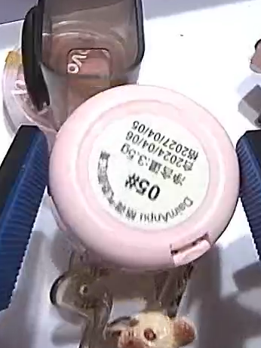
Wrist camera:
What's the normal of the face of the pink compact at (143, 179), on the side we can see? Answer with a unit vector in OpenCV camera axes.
[0.15, -0.27, -0.95]
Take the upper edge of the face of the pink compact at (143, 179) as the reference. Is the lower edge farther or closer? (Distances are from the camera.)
Closer
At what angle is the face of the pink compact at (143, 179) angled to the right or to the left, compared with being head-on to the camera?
11 degrees right
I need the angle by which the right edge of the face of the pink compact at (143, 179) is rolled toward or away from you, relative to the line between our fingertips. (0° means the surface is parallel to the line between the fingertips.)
9 degrees away
